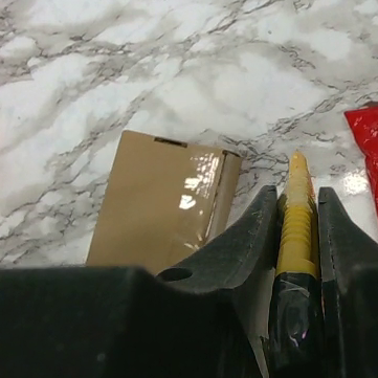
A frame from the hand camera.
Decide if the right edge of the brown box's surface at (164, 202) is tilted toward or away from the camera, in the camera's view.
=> Toward the camera.
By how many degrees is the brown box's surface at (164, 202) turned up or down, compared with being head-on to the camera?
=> 4° up.
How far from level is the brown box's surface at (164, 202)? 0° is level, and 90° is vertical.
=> 2°.
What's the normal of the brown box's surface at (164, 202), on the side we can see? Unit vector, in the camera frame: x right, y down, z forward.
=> x=-0.38, y=-0.08, z=-0.92
